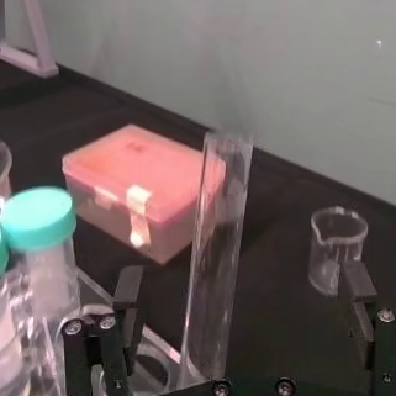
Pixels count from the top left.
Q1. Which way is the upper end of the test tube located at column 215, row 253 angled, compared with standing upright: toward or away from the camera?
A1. Away

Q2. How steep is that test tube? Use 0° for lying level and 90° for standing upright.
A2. 72°

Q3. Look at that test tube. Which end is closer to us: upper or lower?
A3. Upper

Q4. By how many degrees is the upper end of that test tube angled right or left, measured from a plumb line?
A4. Right by 7°

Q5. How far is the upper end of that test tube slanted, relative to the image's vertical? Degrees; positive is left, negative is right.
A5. -6

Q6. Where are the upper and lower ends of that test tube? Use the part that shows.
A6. column 229, row 133 and column 200, row 390

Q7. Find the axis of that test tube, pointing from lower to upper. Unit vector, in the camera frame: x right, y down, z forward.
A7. (0.10, -0.94, -0.33)

